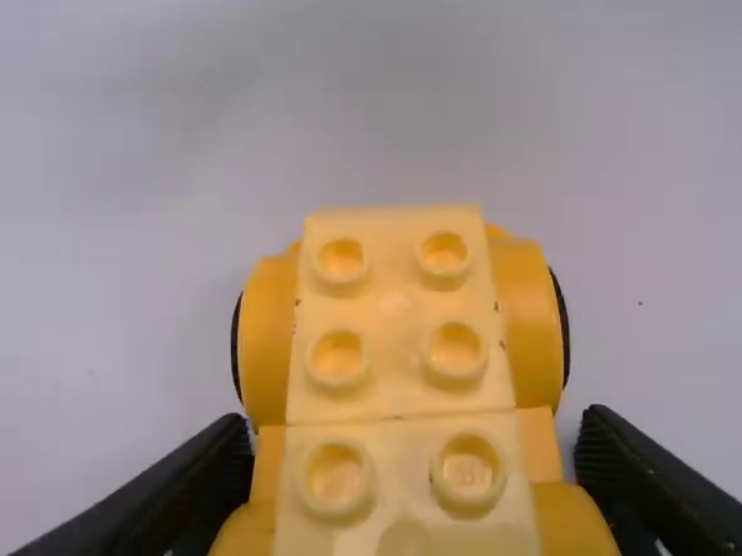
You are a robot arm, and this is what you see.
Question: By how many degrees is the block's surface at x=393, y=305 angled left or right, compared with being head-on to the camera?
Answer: left by 3 degrees

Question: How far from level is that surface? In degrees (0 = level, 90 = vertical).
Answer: 1 degree

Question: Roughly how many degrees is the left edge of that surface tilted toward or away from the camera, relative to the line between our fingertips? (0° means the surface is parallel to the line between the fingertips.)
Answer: away from the camera by 1 degree

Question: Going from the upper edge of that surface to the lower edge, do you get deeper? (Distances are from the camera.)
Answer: nope

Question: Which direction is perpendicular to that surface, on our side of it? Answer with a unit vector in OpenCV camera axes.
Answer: [-0.09, -0.54, -0.84]

